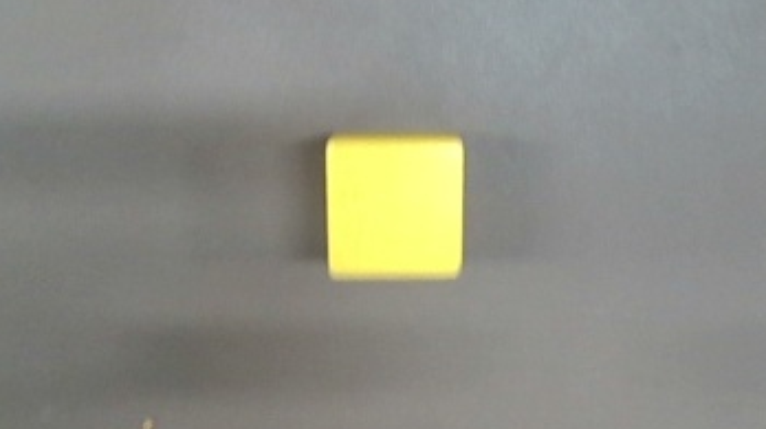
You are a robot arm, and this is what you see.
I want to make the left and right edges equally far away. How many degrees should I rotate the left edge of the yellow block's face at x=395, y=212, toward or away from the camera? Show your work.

Normal (right, down, forward): [0.01, 0.17, -0.98]
Result: Turn it 1° away from the camera

